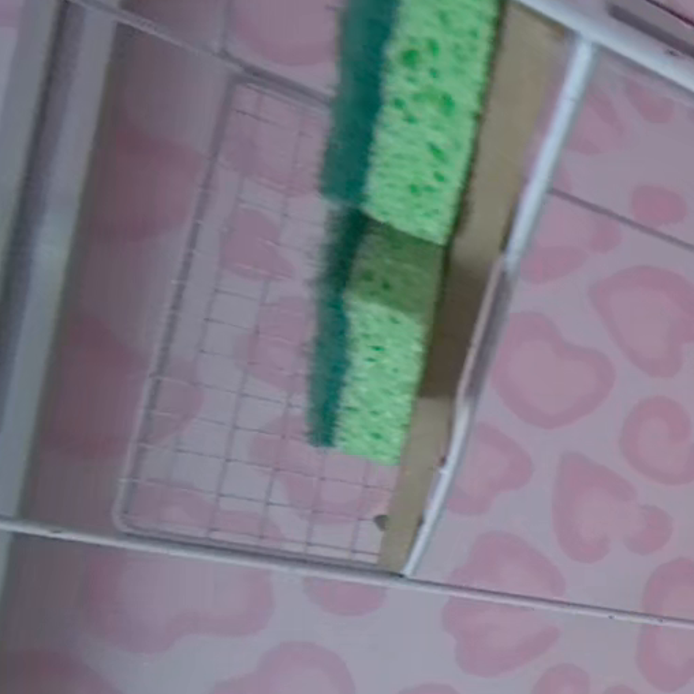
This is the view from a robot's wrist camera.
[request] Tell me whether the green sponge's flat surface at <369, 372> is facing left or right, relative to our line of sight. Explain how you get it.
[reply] Normal (right, down, forward): [-0.28, 0.81, -0.51]
Result: Left.
